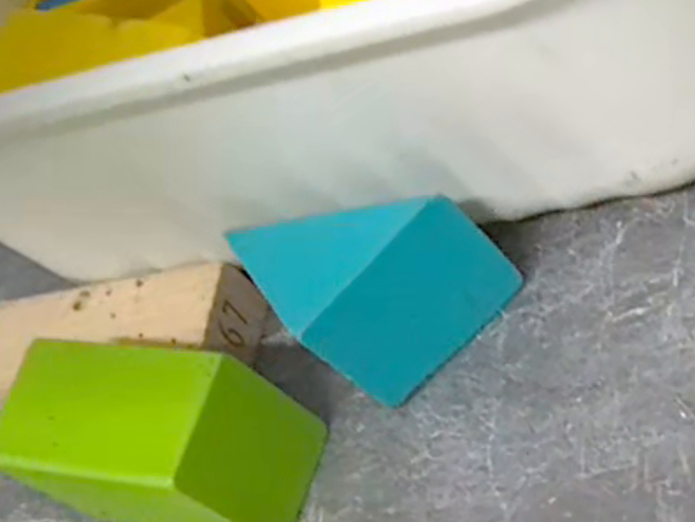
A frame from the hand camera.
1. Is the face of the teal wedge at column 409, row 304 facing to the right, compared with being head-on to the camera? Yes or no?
Yes.
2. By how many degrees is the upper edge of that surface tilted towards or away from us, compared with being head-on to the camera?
Towards by 31 degrees.
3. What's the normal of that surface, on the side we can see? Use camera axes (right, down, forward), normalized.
(0.32, 0.46, -0.83)
